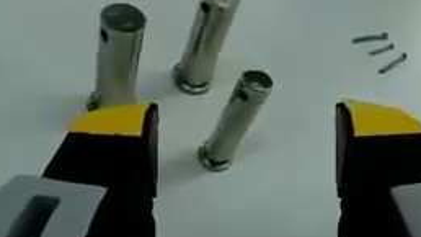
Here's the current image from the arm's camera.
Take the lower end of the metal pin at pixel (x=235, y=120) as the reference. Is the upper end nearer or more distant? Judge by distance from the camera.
nearer
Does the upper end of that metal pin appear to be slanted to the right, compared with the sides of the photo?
yes
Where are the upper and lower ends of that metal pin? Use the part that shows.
(x=262, y=71) and (x=207, y=168)
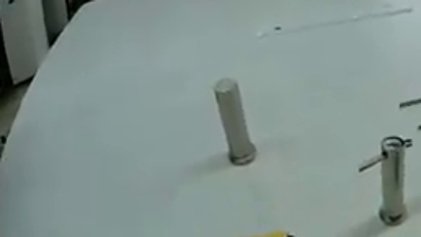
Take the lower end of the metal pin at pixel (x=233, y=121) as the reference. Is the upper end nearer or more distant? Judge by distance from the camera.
nearer
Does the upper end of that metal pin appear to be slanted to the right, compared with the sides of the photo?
no
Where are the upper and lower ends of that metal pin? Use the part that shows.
(x=224, y=78) and (x=245, y=164)
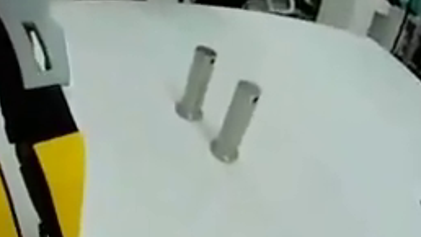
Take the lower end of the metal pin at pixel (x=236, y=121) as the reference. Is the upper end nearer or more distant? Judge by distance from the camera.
nearer
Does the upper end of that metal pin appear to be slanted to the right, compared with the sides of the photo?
yes
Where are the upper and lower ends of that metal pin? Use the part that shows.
(x=252, y=83) and (x=219, y=159)
